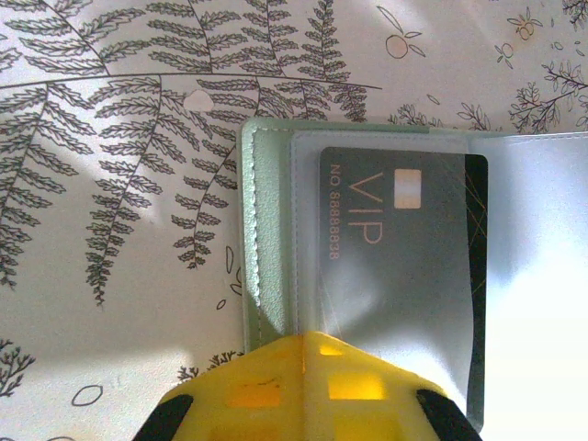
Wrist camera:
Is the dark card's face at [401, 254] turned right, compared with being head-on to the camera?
Yes
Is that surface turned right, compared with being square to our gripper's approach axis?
Yes
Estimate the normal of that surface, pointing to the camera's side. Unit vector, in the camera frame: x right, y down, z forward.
(0.35, -0.01, -0.94)
